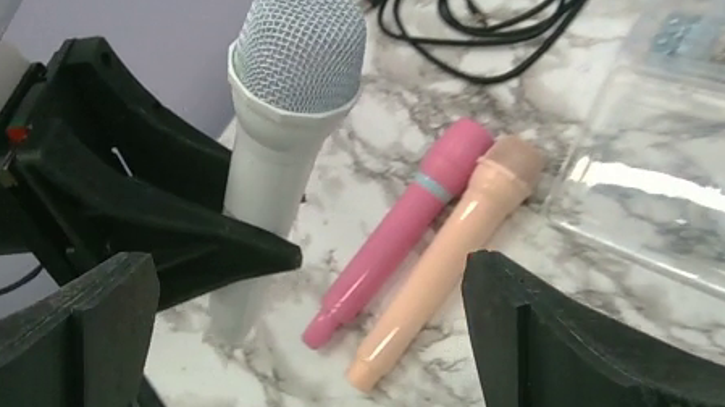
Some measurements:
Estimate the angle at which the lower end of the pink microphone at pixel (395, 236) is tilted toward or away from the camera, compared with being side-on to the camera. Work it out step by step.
Ends: lower (309, 346); upper (481, 125)
Axis, upper to lower (right, down, forward): [-0.61, 0.79, 0.07]
Result: Away by 5°.
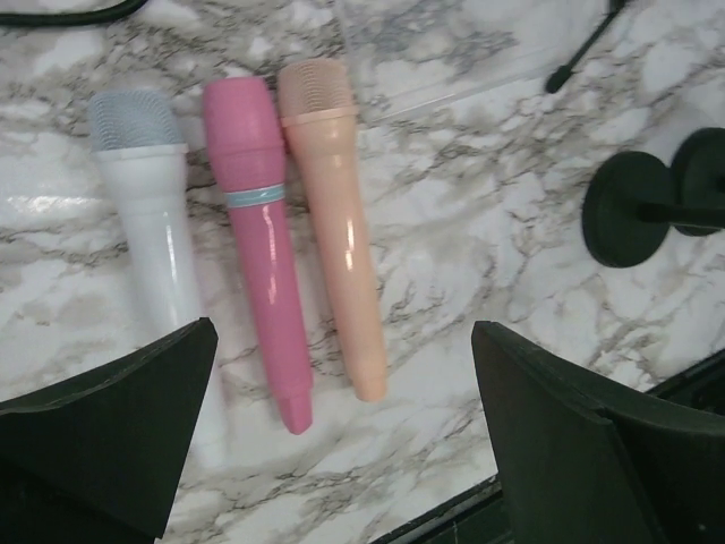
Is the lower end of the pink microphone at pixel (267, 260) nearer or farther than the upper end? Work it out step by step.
Ends: lower (303, 432); upper (228, 78)
Axis, upper to lower (right, down, forward): [0.13, 0.94, 0.33]
Result: Farther.
